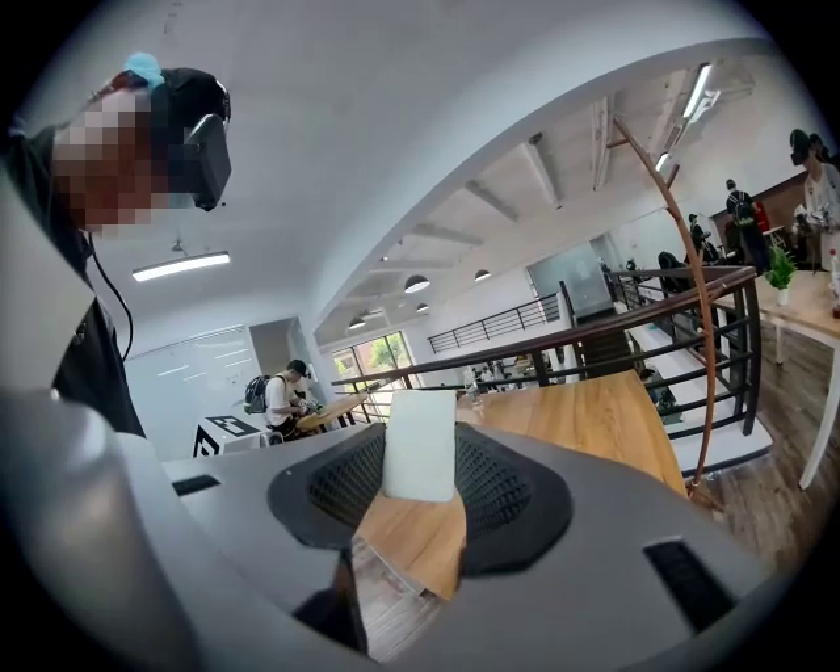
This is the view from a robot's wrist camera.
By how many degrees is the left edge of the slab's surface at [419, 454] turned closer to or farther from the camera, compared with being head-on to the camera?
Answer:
6° farther.
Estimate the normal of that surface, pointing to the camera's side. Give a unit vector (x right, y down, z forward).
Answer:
x=-0.09, y=-0.38, z=-0.92
